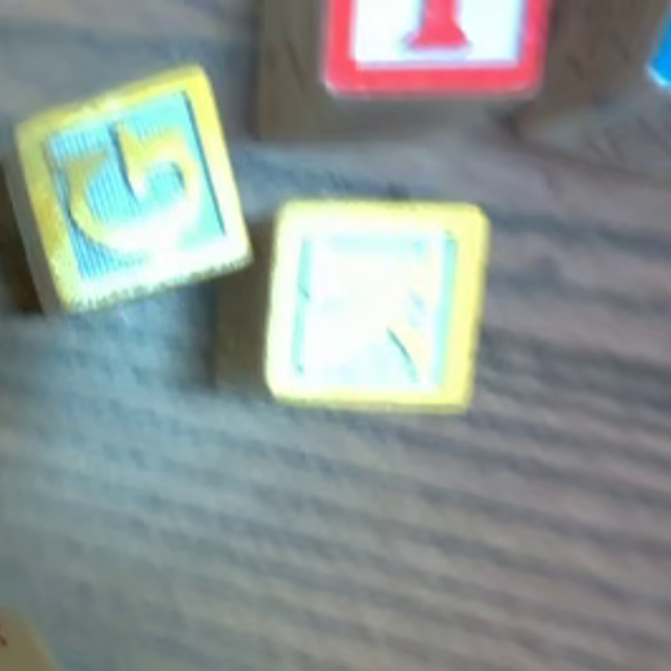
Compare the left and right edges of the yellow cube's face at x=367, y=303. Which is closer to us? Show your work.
Normal (right, down, forward): x=0.36, y=0.00, z=-0.93
Result: the left edge
